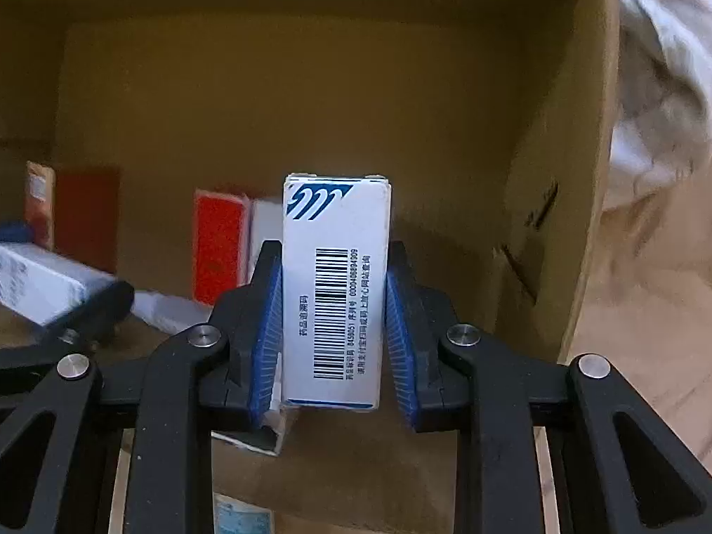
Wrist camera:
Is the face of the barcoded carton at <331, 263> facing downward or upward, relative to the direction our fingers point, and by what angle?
27 degrees up.
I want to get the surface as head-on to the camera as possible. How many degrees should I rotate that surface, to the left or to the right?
Turn it 6 degrees right.
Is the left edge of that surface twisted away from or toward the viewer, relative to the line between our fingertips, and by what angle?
6 degrees away.
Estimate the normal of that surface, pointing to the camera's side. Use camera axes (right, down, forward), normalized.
[-0.04, 0.07, -1.00]
